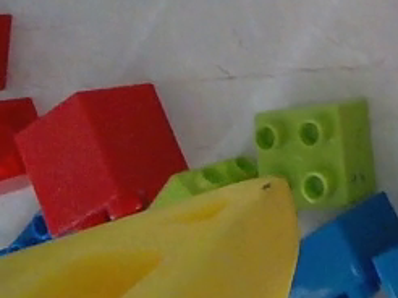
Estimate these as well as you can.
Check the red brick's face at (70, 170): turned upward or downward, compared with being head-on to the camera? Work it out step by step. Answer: Normal (right, down, forward): [-0.65, 0.15, -0.74]
Result: downward
